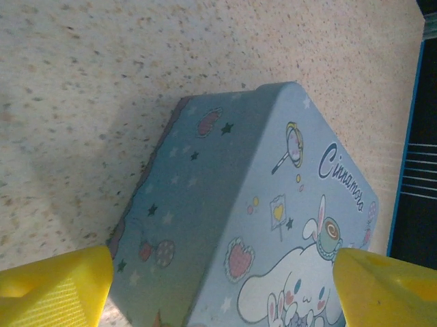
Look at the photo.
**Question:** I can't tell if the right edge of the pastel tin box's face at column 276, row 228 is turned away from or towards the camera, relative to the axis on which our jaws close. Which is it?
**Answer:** Away from the camera

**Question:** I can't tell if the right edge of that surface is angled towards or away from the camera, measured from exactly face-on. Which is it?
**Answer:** Away from the camera

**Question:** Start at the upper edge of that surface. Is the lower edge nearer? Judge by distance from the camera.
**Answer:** No

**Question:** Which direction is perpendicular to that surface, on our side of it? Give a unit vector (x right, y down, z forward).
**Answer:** (0.67, 0.13, -0.73)

